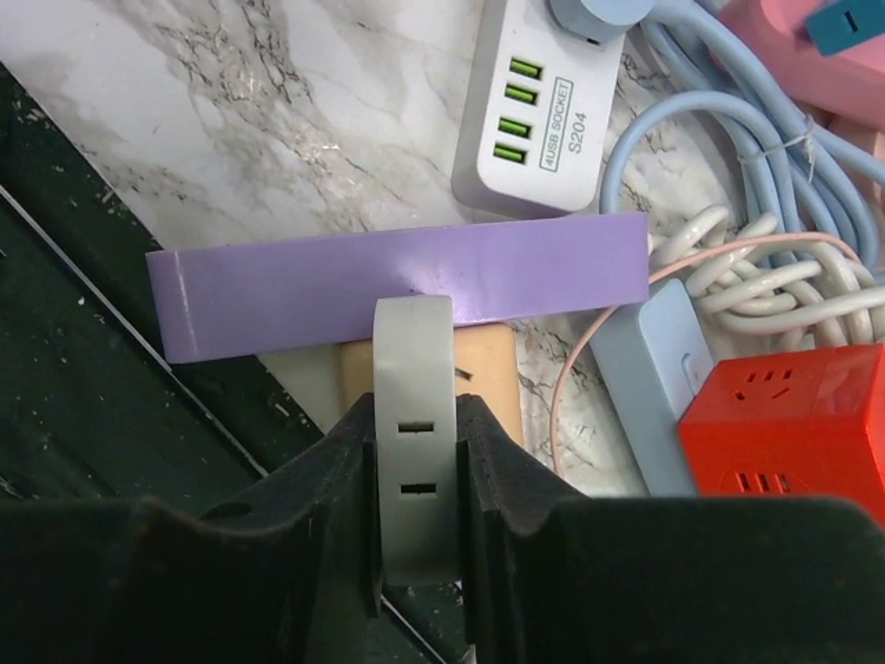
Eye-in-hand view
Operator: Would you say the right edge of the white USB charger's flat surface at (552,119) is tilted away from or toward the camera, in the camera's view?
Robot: away
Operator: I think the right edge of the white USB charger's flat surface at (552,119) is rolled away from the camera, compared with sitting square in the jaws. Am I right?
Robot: yes
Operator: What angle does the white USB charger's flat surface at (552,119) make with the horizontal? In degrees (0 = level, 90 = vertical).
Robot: 1°
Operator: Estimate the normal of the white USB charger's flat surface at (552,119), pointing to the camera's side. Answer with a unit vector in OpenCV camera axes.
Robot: (0.23, 0.07, -0.97)
